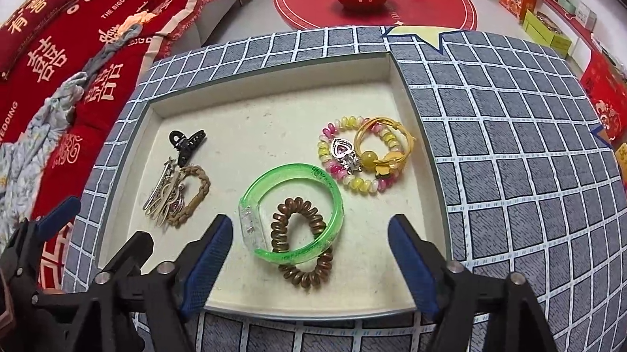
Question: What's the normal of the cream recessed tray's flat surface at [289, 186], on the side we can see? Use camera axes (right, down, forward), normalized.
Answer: [-0.17, -0.44, -0.88]

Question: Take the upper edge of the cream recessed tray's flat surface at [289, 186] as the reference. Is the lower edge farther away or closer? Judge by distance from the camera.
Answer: closer

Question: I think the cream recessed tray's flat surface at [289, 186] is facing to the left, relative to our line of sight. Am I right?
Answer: yes

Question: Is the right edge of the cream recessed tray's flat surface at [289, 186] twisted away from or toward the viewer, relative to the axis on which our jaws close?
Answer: toward

